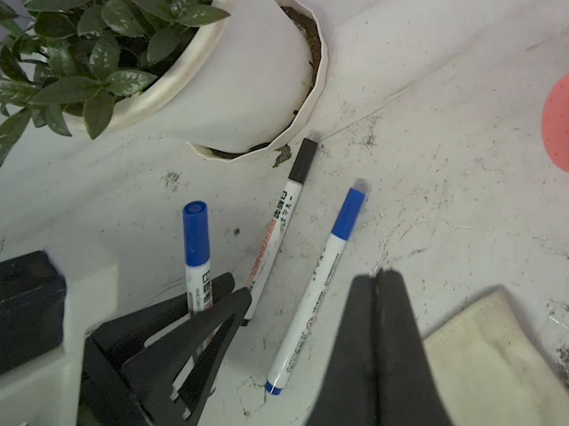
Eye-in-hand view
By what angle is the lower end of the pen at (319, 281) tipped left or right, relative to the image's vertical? left by 23°
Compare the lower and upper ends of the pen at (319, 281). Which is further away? lower
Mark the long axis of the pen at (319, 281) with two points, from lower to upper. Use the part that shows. (271, 395) and (358, 189)
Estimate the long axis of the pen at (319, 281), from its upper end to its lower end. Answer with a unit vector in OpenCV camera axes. (-0.43, 0.89, 0.14)
